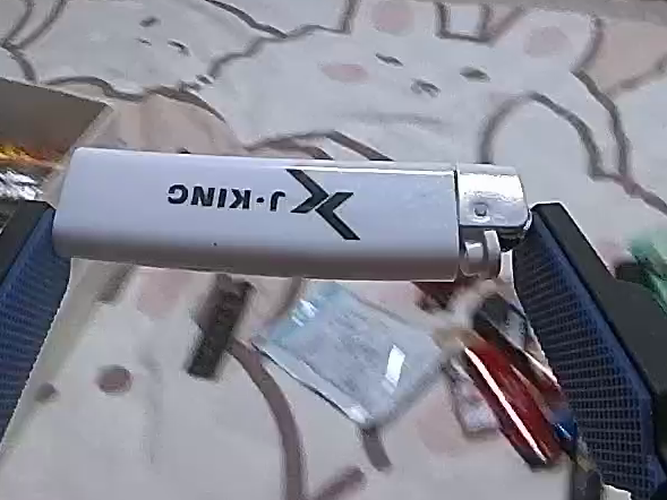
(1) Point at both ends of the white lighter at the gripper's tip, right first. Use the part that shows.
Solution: [530, 227] and [52, 199]
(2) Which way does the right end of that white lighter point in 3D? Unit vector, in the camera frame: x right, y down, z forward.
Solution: [1.00, 0.05, -0.04]
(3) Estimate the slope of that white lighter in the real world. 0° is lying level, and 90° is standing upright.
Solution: 1°
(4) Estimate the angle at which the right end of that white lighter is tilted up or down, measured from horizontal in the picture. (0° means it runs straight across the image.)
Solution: 3° down
